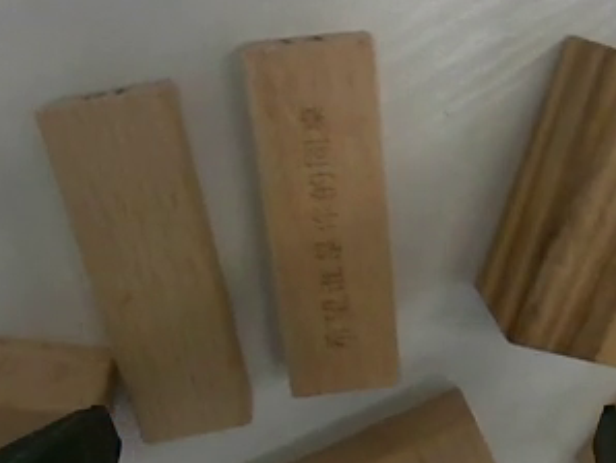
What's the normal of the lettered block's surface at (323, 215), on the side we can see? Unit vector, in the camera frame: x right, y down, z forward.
(0.06, 0.33, -0.94)
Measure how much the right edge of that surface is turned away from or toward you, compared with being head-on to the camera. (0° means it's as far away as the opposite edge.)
Away by 5°
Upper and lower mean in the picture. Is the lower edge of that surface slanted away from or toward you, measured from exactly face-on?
Away
